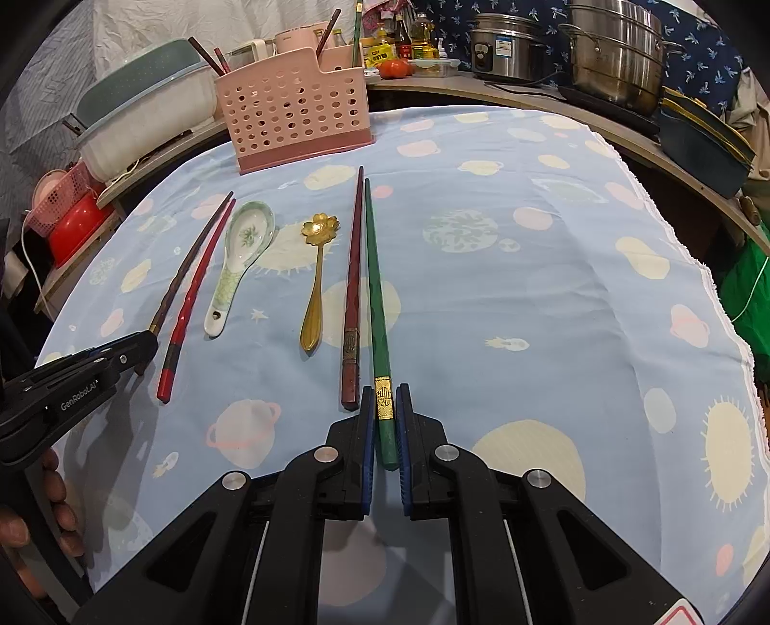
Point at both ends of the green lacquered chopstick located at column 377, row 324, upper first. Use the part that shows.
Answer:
column 366, row 178 and column 390, row 470
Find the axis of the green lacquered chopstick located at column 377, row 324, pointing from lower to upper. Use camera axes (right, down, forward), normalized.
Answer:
x=-0.08, y=-0.74, z=0.66
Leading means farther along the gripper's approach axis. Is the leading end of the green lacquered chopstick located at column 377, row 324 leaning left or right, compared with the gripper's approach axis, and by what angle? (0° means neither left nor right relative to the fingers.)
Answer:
6° left
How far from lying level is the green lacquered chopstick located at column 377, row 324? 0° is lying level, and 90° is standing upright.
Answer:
2°
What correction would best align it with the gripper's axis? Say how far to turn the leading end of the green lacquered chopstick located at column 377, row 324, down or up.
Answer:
turn it 36° down
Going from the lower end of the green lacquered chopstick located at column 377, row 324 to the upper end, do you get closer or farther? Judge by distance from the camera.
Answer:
farther
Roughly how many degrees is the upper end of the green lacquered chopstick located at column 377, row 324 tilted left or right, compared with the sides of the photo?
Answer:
5° left
